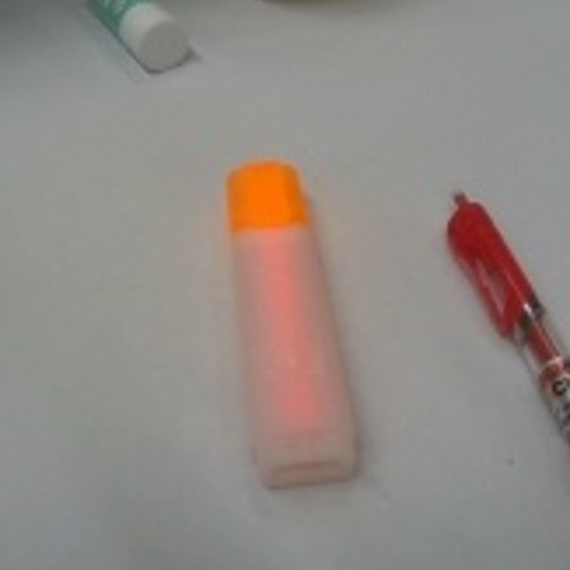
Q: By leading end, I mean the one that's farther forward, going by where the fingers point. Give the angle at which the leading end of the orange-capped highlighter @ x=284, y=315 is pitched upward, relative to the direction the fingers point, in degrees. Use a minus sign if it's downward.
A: 19
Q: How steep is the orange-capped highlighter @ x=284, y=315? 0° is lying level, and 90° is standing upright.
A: 2 degrees
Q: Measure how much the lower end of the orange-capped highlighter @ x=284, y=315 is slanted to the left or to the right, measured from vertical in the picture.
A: 9 degrees right
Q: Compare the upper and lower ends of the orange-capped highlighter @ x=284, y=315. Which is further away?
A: upper
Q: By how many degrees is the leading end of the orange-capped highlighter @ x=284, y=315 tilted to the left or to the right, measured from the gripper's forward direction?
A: 5 degrees left
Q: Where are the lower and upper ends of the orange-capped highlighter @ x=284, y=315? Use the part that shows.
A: x=310, y=483 and x=260, y=161
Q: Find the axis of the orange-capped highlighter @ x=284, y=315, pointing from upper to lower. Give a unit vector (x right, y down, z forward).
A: (0.12, 0.72, -0.68)
